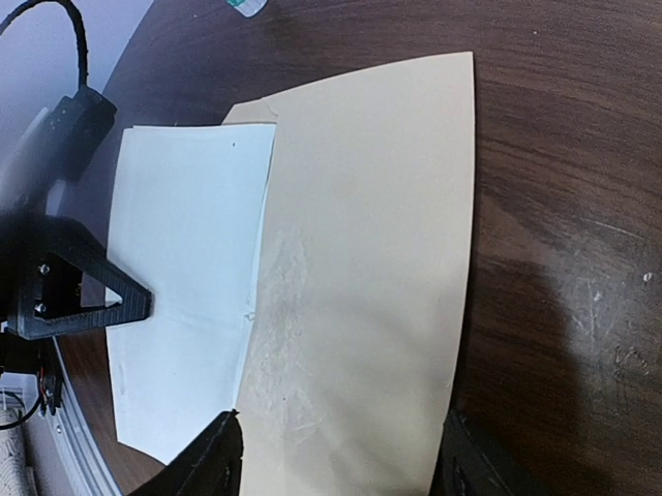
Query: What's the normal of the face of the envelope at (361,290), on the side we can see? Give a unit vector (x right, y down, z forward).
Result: (-0.54, -0.19, -0.82)
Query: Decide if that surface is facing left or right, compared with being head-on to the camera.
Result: Left.
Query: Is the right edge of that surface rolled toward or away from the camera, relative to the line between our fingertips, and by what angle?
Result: Toward the camera by 31 degrees.
